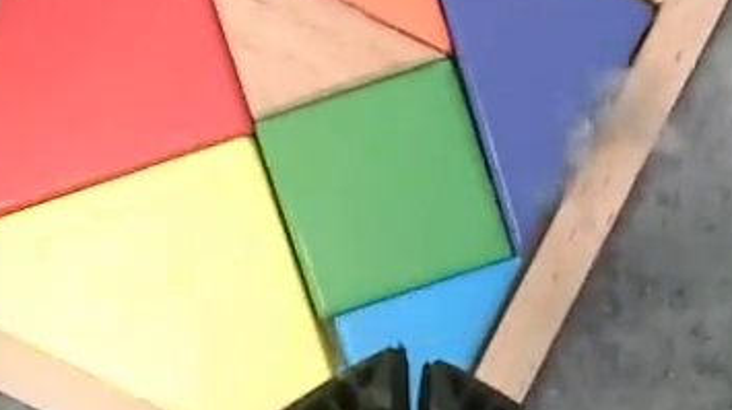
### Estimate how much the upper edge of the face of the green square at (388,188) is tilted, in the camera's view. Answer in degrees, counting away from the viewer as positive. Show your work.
Normal (right, down, forward): x=-0.16, y=-0.07, z=-0.99
Result: 5

